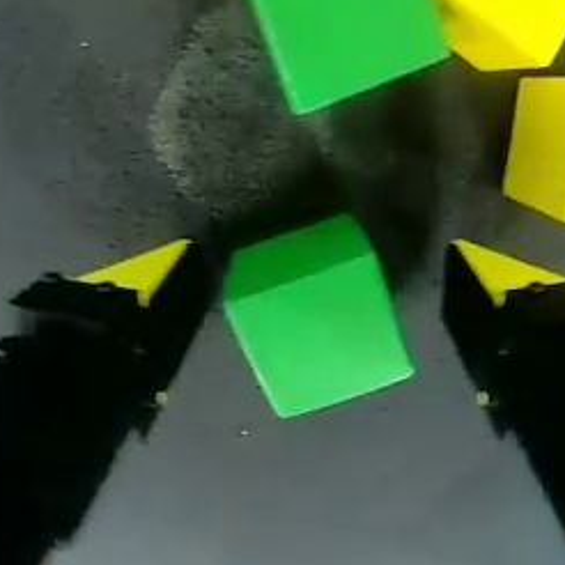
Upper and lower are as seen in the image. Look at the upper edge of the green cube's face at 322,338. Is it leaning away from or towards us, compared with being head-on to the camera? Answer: Towards
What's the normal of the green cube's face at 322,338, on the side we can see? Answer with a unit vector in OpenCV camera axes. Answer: [0.01, 0.34, -0.94]
